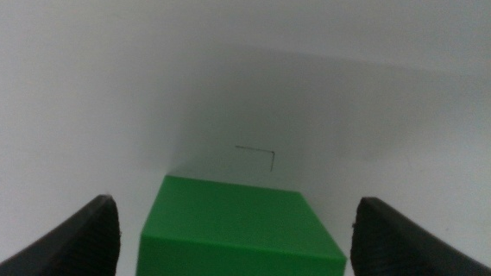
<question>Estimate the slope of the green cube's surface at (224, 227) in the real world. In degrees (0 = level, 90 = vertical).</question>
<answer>84 degrees</answer>
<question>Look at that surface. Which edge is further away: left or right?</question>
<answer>right</answer>
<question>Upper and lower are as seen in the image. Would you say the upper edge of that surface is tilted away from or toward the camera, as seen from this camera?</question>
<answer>away</answer>
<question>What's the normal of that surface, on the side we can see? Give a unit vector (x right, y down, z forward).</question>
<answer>(0.18, -0.96, -0.20)</answer>
